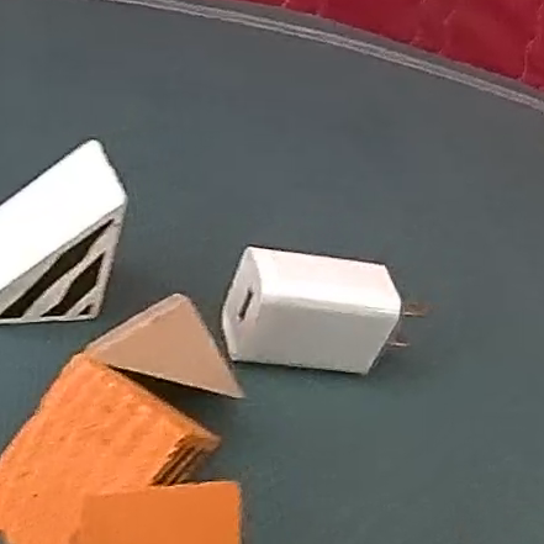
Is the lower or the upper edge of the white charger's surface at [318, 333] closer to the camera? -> upper
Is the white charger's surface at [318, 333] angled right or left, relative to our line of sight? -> right
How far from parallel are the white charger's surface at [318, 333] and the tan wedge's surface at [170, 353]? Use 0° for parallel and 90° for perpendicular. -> 42 degrees
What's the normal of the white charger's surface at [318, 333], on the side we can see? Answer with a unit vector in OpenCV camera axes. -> [0.19, 0.64, -0.74]
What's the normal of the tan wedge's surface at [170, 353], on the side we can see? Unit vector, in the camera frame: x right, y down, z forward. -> [0.24, -0.03, -0.97]
